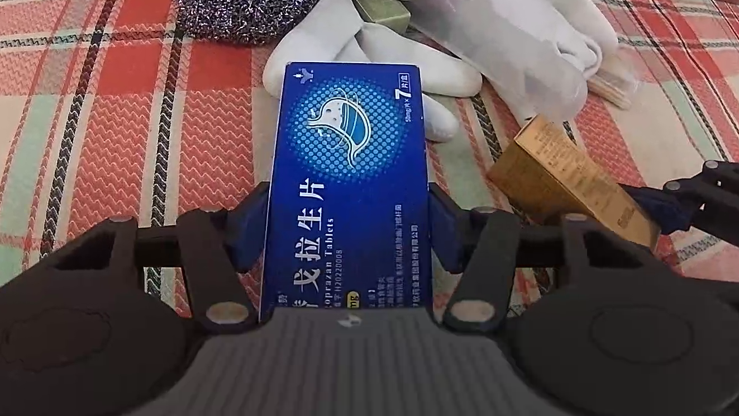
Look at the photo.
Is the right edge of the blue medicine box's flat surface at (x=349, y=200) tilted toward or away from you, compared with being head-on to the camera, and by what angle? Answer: 1° away from me
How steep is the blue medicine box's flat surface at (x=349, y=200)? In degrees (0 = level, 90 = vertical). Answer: 10°
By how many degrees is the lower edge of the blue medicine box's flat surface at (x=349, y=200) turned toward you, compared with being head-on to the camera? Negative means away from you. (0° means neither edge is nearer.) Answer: 16
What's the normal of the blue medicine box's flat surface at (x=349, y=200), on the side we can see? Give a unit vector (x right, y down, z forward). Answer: (0.07, -0.26, -0.96)
